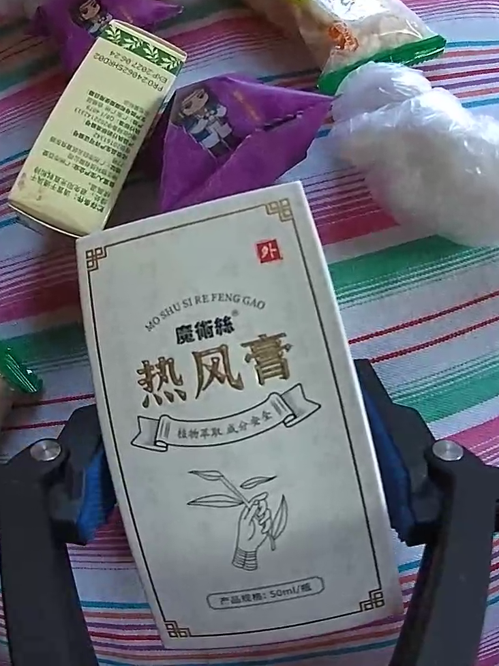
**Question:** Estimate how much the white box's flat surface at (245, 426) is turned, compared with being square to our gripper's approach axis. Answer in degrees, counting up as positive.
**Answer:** 31

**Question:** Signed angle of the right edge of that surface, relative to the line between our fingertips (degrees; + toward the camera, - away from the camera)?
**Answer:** 6

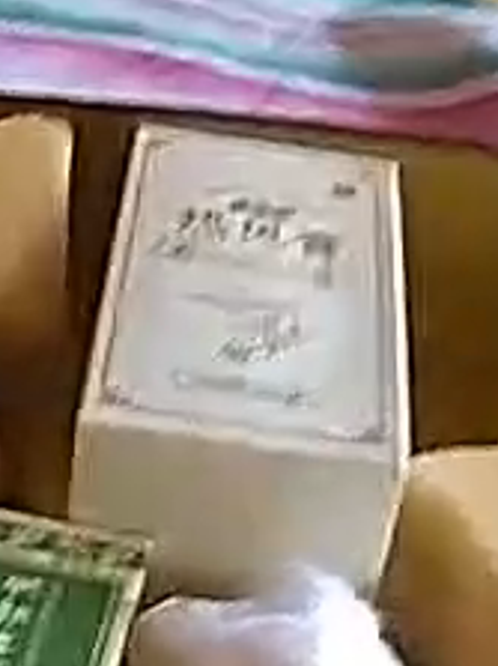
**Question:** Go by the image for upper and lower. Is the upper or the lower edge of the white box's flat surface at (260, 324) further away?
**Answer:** upper

